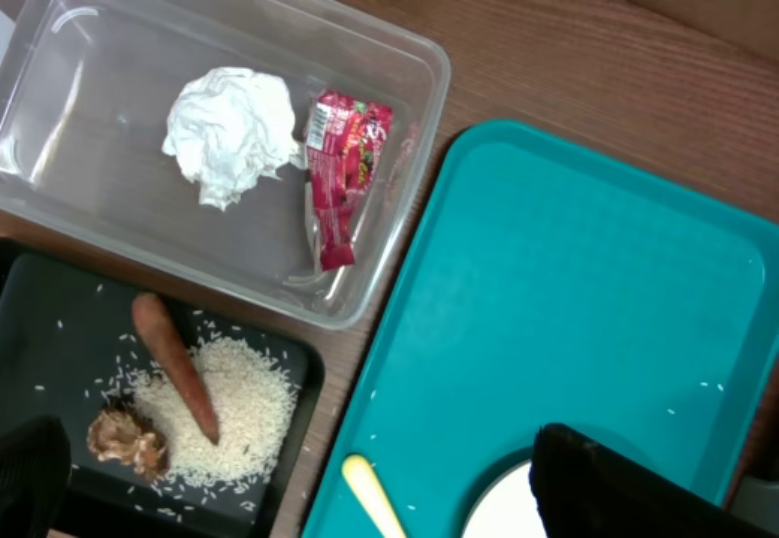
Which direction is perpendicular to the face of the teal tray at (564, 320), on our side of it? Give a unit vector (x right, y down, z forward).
x=0.20, y=-0.02, z=-0.98

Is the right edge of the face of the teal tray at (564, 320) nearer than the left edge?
no

